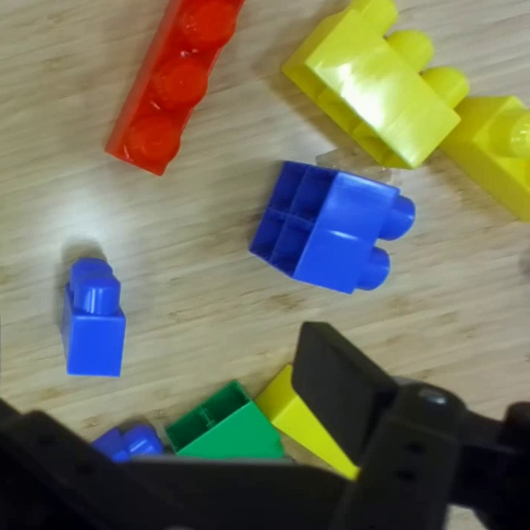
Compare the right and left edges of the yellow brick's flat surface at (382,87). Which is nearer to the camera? Left
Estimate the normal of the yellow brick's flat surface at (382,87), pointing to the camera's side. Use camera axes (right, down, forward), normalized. x=0.38, y=0.26, z=-0.89
